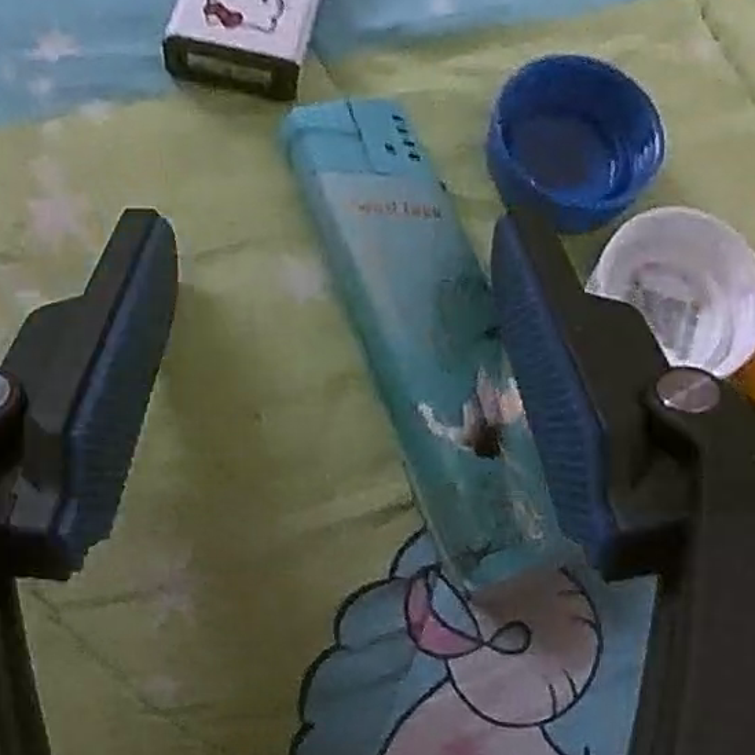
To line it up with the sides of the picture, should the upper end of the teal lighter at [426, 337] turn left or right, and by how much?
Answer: turn it 20 degrees right
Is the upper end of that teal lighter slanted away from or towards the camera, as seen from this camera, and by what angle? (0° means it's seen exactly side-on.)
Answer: 12 degrees away
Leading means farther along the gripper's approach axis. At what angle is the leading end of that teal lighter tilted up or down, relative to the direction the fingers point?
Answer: 39 degrees up
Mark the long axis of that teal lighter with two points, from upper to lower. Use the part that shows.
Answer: [339, 93] and [515, 576]
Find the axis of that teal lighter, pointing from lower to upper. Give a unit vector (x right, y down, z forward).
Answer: x=-0.31, y=-0.94, z=0.16
